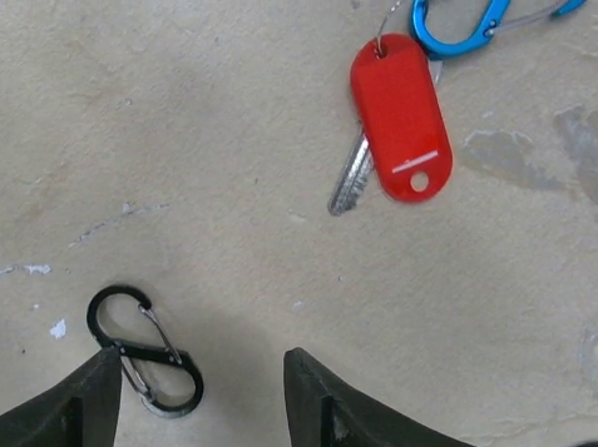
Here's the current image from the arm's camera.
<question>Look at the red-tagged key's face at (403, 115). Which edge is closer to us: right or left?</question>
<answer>Left</answer>
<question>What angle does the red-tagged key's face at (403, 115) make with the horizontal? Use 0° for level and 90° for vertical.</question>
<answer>5 deg</answer>
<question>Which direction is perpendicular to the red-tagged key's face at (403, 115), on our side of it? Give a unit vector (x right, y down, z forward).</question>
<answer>x=0.15, y=0.15, z=-0.98</answer>
